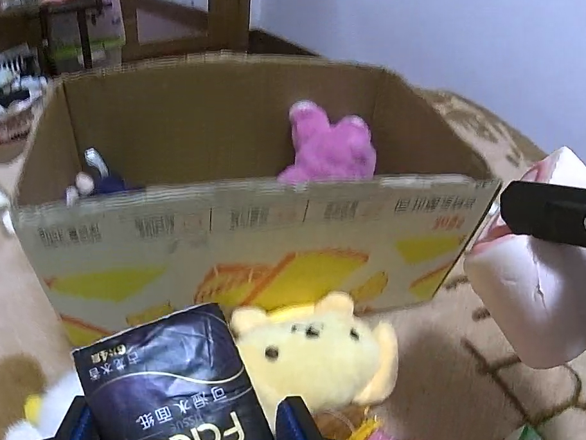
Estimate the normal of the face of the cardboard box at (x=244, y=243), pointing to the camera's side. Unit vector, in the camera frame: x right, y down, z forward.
[0.27, 0.66, -0.70]
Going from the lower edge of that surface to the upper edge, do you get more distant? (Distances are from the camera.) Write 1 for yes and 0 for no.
0
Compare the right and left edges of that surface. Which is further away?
right
